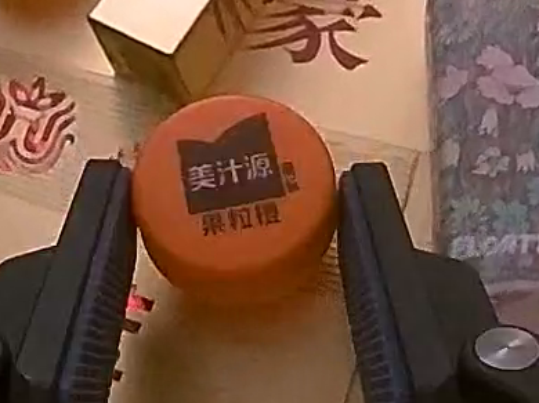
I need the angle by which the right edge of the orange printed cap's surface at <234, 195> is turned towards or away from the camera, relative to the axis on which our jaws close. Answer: 5 degrees towards
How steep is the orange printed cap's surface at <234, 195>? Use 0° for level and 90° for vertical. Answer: 3 degrees
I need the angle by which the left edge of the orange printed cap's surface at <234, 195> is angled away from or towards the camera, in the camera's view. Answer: 5 degrees away
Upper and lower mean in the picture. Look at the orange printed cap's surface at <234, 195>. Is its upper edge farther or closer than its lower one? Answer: farther
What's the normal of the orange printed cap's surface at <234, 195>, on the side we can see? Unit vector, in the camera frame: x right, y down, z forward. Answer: x=-0.05, y=-0.39, z=-0.92
